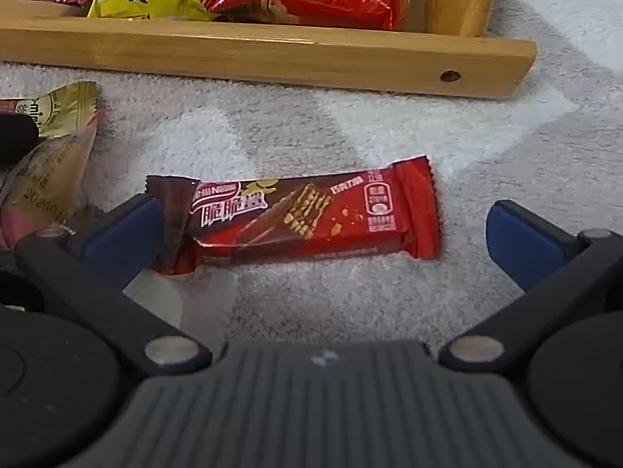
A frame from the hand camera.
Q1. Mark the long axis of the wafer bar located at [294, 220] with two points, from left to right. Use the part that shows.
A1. [149, 229] and [438, 204]

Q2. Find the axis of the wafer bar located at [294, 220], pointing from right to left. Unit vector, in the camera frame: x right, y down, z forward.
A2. [-0.99, 0.09, 0.04]

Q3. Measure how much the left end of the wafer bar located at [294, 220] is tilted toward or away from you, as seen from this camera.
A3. 4 degrees away

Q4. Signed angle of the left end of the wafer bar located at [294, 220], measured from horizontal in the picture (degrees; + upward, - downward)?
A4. -5

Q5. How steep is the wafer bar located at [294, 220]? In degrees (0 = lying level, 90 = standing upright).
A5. 1 degree

